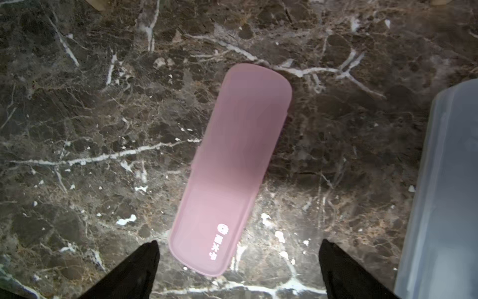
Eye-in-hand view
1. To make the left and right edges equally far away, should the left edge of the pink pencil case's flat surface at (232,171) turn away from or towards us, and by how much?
Turn it towards us by 11 deg.
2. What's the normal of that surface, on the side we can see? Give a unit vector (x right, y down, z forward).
(-0.15, -0.03, -0.99)
